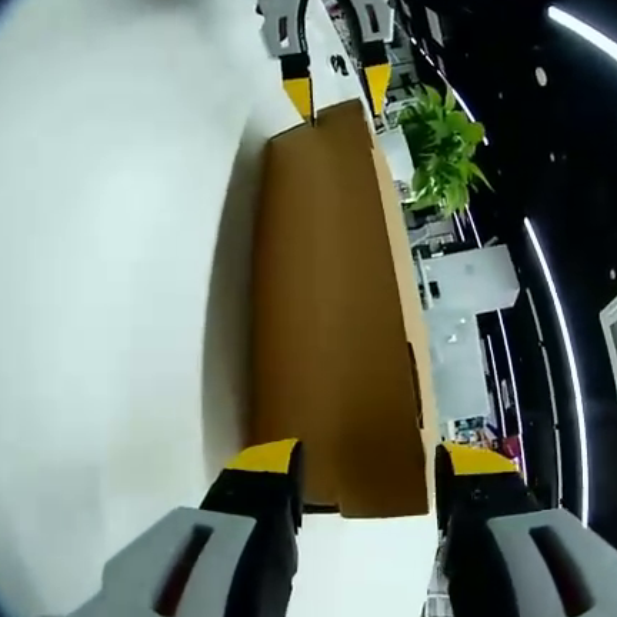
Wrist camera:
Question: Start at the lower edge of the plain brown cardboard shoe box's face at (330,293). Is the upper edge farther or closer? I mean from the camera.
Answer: Farther

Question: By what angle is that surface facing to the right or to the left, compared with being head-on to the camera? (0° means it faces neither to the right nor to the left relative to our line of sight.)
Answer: Left by 30°

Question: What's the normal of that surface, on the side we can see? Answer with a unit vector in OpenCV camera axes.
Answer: [-0.52, -0.31, -0.79]

